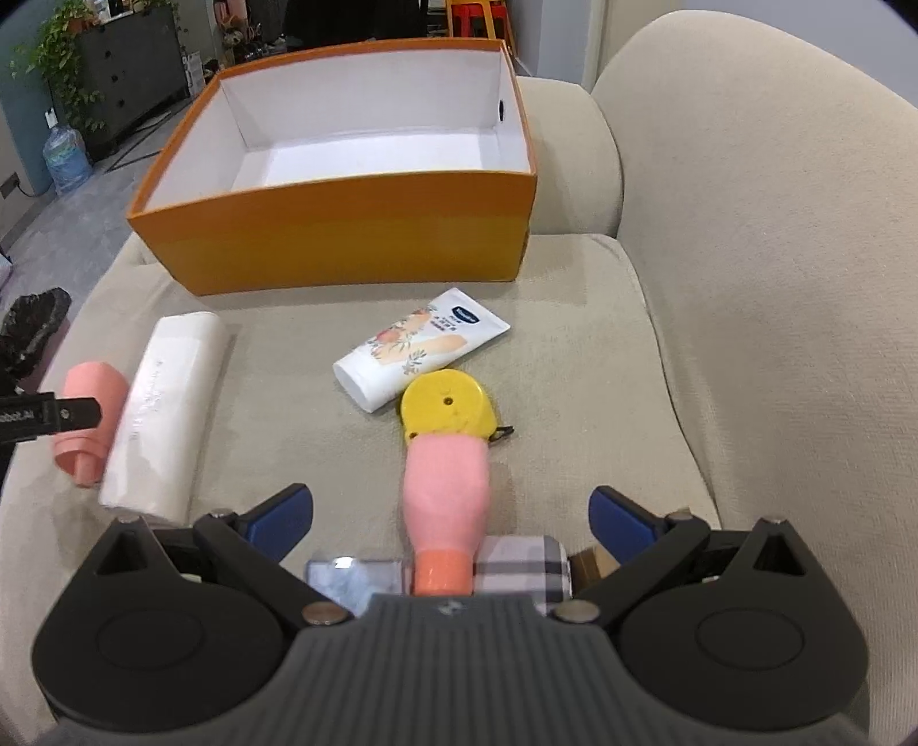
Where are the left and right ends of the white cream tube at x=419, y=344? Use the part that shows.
x=343, y=390 and x=495, y=300

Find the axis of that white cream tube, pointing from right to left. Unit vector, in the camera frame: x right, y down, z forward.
(-0.69, 0.47, -0.55)

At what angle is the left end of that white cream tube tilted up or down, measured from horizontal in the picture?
31° down

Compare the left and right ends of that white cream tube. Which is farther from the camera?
right

